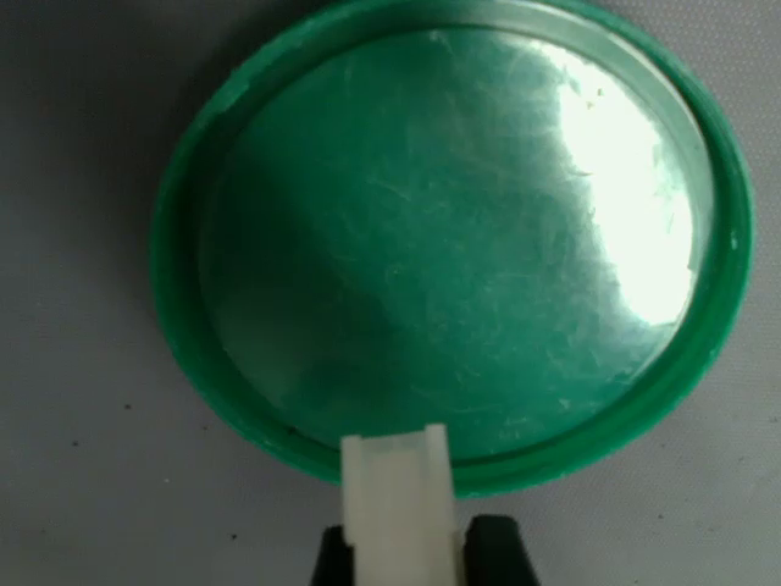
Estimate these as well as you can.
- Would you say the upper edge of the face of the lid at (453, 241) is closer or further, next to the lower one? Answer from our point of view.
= Closer
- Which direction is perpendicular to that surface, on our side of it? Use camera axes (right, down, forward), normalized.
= x=0.01, y=0.50, z=-0.87
